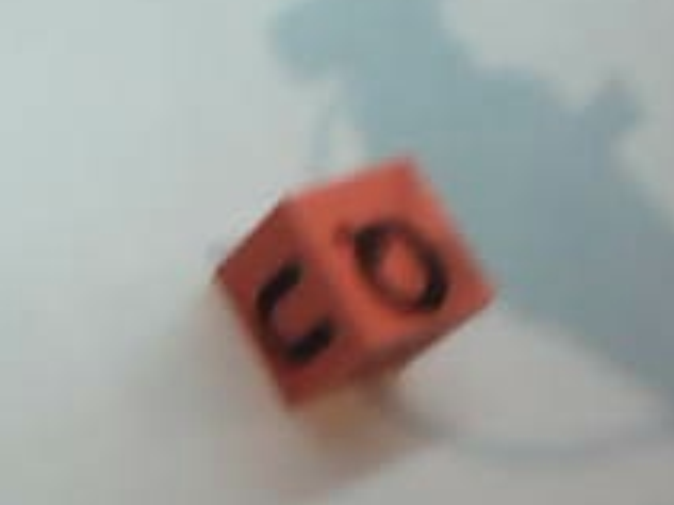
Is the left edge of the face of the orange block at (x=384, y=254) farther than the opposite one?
Nope
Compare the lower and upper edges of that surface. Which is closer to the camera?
The lower edge
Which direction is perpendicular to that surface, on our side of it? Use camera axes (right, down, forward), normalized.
x=0.47, y=-0.43, z=-0.77
